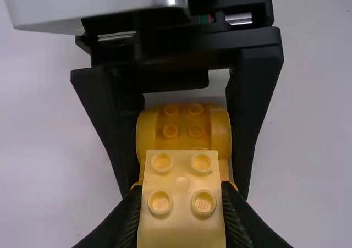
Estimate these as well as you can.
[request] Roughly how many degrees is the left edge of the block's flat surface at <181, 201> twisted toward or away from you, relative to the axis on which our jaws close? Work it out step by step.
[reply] Normal (right, down, forward): x=-0.05, y=-0.52, z=-0.85
Line between the fingertips: x=1.00, y=-0.01, z=-0.03
Result: 1 degree away
